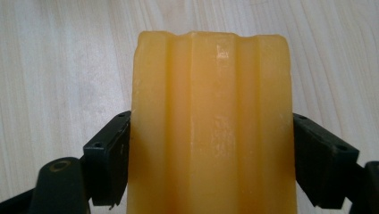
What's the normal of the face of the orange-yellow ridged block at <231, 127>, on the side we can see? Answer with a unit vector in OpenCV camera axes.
[0.07, -0.10, -0.99]
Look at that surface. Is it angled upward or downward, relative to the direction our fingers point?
upward
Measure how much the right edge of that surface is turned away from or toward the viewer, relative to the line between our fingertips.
away from the viewer by 3°
